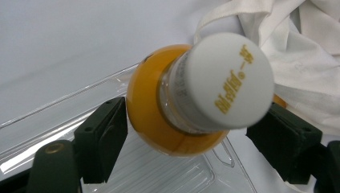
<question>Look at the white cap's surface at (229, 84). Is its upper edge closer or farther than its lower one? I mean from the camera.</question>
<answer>farther</answer>
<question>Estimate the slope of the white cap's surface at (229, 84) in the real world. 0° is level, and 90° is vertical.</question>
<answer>5°</answer>
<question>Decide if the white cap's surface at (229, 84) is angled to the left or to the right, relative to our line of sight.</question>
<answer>right</answer>
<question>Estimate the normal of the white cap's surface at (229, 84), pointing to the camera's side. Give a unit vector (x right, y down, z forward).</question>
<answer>[0.15, -0.14, -0.98]</answer>
